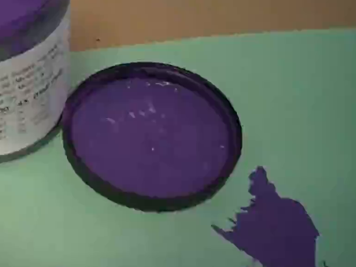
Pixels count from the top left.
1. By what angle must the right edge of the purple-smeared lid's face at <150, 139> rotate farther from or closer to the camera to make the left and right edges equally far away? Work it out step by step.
Normal (right, down, forward): [0.17, -0.60, -0.78]
Result: Turn it closer to the camera by 10 deg.
